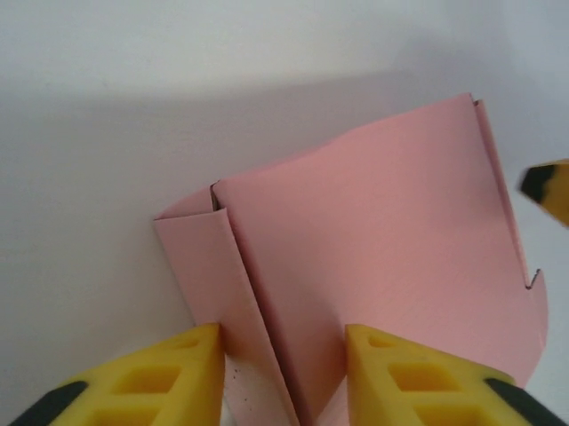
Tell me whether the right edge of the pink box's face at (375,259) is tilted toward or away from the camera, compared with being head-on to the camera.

away

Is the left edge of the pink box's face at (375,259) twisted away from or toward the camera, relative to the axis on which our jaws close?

toward

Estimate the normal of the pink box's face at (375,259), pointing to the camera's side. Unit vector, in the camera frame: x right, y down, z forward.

(0.61, -0.09, -0.79)

